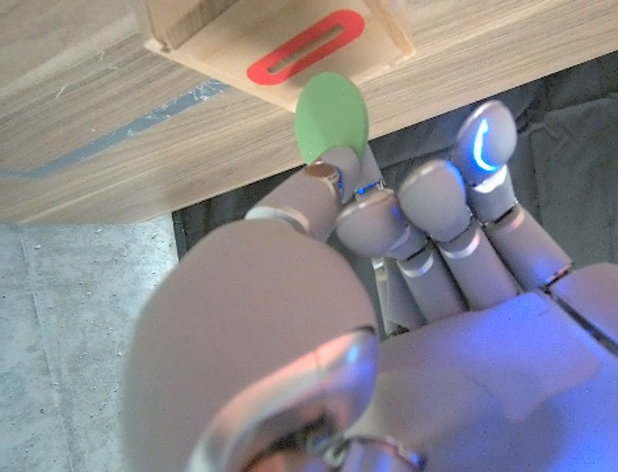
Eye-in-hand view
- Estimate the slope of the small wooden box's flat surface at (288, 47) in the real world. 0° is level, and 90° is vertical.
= 1 deg
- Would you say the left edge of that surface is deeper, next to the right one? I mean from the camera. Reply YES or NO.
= NO
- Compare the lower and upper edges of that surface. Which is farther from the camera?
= the lower edge
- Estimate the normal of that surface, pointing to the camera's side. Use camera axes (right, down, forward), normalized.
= [0.24, 0.97, -0.11]
